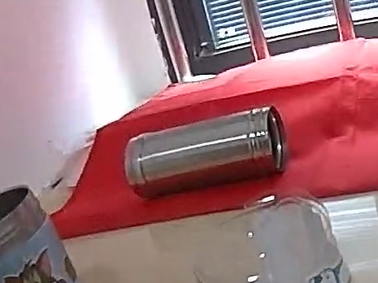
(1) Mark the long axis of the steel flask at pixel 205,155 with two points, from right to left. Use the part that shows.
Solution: 285,139 and 125,172
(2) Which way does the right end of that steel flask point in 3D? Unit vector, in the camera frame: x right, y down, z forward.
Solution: [0.89, -0.17, -0.42]
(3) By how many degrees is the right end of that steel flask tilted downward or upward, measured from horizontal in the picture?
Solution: 11° upward
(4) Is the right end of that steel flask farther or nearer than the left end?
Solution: Nearer
